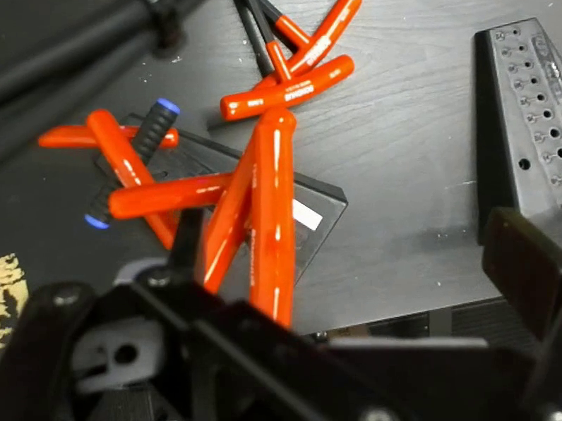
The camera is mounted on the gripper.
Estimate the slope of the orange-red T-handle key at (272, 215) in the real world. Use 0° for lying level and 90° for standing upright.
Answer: 9°.
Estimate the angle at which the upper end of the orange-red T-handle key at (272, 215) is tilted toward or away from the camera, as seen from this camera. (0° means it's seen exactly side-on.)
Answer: Away from the camera by 5°.
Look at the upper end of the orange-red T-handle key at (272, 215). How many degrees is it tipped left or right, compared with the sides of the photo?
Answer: Right by 1°.
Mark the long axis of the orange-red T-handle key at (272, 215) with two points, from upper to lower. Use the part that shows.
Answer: (274, 108) and (271, 327)
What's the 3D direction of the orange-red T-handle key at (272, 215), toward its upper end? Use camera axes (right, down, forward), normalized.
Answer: x=0.01, y=-1.00, z=0.09
